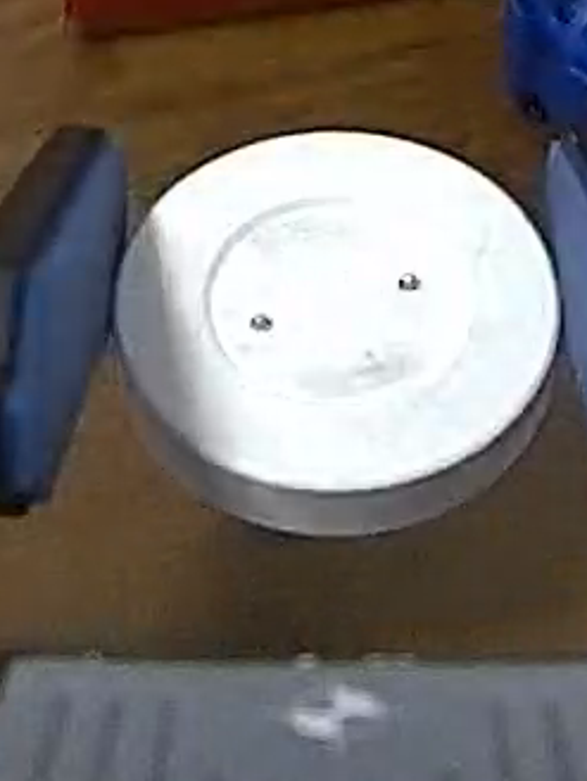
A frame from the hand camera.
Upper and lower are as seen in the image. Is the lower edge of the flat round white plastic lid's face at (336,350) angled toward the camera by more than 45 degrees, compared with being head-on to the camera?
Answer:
no
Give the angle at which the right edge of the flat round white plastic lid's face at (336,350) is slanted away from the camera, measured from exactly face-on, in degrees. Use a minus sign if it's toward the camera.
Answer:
4
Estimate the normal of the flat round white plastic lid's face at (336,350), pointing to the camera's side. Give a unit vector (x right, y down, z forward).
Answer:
[0.03, -0.53, -0.85]
